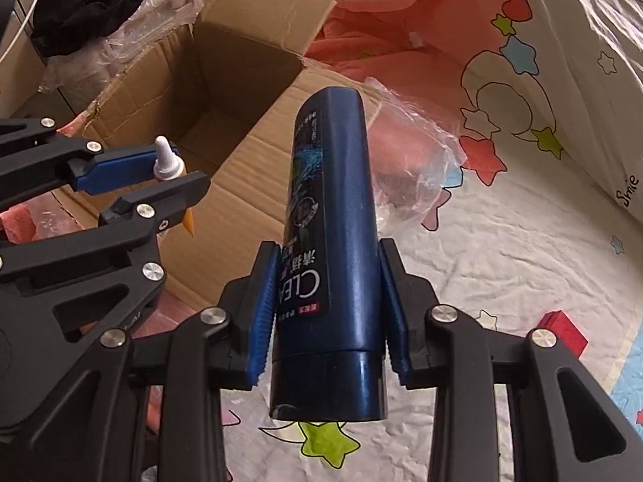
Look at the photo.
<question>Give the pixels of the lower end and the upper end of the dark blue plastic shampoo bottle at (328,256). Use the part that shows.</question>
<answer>(323,422) and (332,87)</answer>
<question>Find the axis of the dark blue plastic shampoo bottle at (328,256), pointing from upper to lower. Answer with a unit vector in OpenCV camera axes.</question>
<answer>[-0.03, 0.87, -0.50]</answer>
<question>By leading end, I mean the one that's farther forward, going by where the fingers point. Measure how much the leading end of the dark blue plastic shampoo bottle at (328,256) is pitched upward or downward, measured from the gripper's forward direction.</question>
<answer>up by 32 deg</answer>
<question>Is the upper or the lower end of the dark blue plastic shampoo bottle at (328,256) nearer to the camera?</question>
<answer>lower</answer>
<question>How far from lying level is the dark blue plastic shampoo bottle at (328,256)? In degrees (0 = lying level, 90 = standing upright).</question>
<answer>11 deg</answer>
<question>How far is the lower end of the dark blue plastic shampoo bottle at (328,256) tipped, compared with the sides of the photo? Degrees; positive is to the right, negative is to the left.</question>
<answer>-2</answer>
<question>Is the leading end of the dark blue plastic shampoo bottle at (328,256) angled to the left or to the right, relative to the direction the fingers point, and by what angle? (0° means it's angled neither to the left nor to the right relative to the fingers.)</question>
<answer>right by 2 deg</answer>
